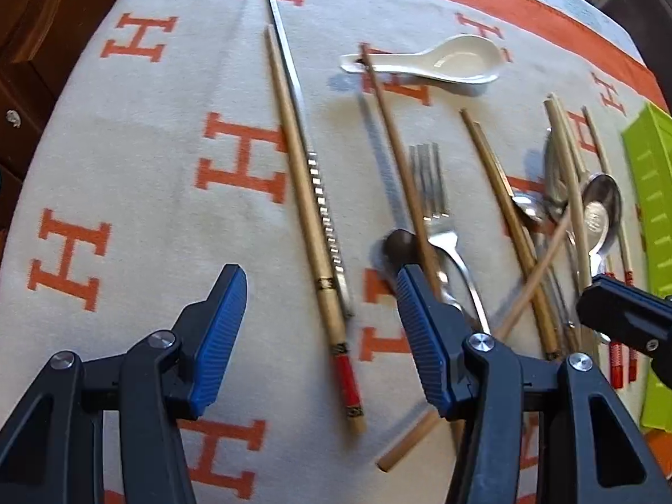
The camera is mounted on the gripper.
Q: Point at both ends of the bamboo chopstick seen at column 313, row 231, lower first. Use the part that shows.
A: column 359, row 433 and column 269, row 27
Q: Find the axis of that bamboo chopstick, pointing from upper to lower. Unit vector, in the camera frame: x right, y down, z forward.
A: x=0.23, y=0.96, z=-0.17
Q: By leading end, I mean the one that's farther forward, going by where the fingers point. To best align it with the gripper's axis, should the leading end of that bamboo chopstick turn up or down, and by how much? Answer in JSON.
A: {"turn": "down", "degrees": 53}
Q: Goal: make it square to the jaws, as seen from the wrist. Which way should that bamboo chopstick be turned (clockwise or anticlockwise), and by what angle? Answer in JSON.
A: {"turn": "clockwise", "degrees": 15}
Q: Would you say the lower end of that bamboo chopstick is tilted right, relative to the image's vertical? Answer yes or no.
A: Yes
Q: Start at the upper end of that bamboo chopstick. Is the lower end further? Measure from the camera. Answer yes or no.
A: No
